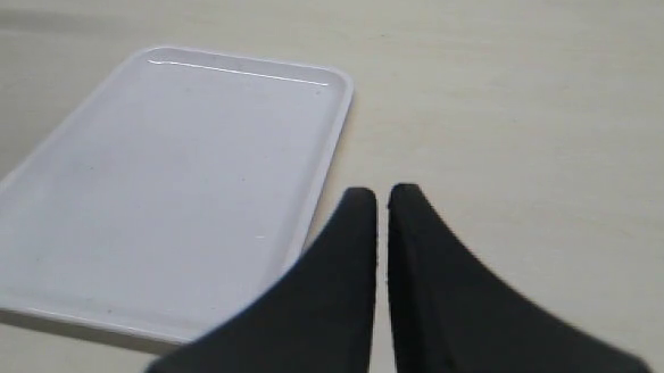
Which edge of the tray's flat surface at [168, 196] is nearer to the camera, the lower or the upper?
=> lower
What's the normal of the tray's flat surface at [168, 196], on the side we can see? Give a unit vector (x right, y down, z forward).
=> x=-0.01, y=-0.69, z=-0.73
